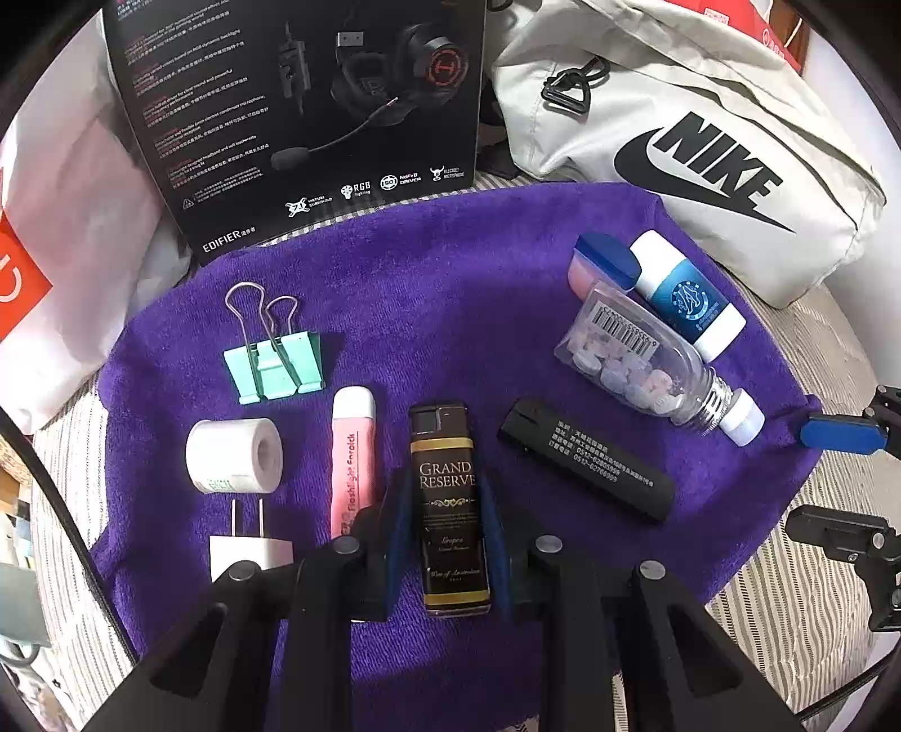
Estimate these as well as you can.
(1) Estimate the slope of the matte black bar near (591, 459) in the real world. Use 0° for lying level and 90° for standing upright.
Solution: 1 deg.
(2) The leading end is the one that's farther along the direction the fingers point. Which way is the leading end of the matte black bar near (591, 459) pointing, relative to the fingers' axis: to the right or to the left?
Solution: Left.
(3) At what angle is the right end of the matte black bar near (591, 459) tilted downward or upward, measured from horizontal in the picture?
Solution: Down by 29 deg.
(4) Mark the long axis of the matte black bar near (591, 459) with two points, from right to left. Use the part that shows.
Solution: (673, 505) and (508, 413)
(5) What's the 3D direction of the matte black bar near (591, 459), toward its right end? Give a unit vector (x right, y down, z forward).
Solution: (0.86, 0.46, -0.22)
